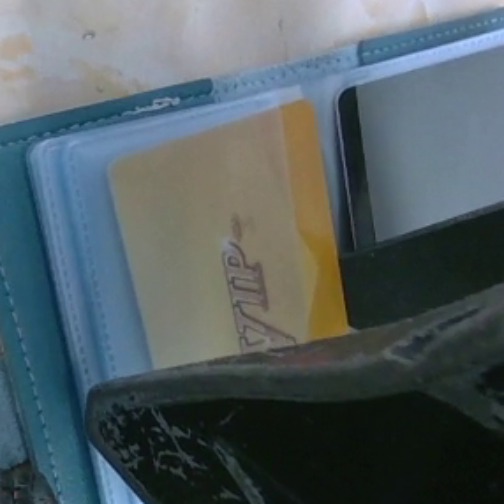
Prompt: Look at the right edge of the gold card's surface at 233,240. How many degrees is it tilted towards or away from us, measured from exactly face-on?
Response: away by 36°

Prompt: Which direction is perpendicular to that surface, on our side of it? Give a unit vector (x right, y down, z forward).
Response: (0.61, -0.06, -0.79)

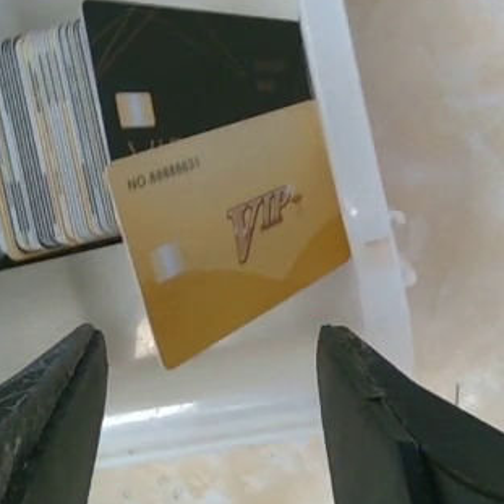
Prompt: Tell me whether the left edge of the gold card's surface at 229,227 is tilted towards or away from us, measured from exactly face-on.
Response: towards

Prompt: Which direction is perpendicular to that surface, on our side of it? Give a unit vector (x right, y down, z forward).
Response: (0.72, -0.07, -0.69)

